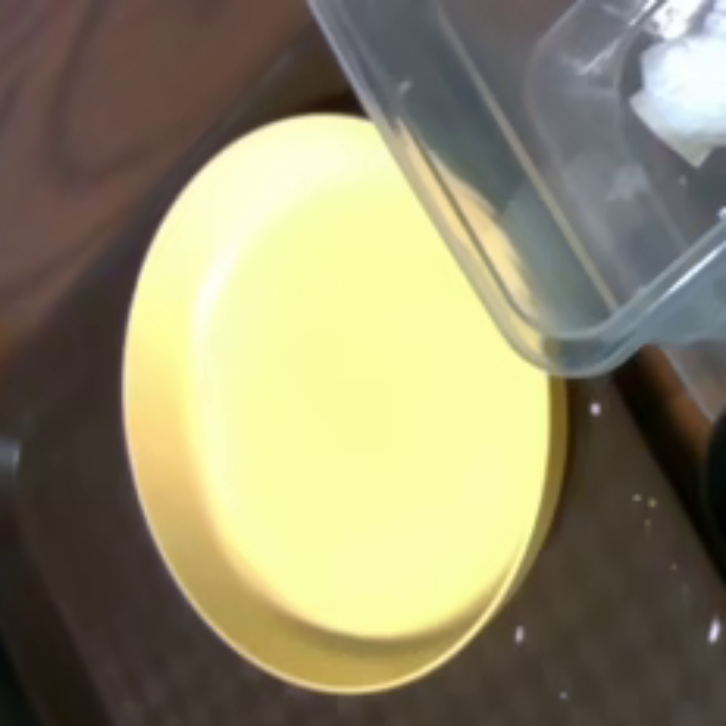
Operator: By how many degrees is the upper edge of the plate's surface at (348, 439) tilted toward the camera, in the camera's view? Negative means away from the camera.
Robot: 0
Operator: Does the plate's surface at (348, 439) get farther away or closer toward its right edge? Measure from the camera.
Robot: closer
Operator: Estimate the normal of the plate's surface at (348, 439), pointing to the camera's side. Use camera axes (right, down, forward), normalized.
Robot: x=-0.73, y=-0.05, z=-0.68
